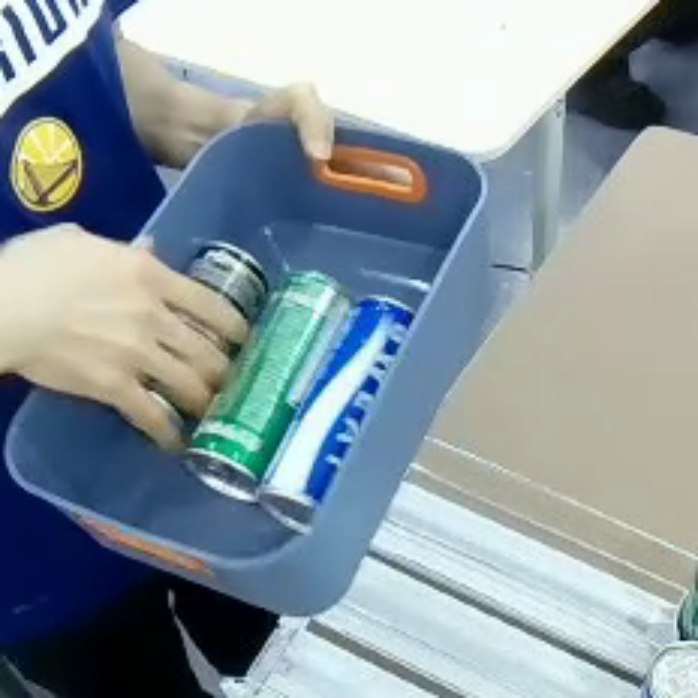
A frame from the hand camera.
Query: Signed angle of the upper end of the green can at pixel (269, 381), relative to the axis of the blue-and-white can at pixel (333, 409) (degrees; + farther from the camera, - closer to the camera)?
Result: -1
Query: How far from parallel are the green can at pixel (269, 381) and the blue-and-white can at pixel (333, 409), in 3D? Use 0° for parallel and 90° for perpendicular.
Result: 1 deg
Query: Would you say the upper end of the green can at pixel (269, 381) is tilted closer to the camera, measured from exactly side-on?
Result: No
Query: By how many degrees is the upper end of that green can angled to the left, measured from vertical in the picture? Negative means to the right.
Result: -28
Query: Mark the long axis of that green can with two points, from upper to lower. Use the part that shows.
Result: (327, 275) and (212, 487)
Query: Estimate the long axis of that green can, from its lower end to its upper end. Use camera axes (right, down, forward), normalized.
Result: [0.39, -0.77, 0.50]
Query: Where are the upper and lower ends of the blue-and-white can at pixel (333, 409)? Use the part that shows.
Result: (391, 299) and (276, 520)
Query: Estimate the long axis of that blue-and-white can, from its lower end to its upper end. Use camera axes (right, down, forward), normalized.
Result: [0.40, -0.76, 0.52]
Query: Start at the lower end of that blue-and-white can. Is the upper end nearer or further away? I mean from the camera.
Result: Further away
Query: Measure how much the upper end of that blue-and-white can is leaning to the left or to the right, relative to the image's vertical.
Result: To the right by 27 deg
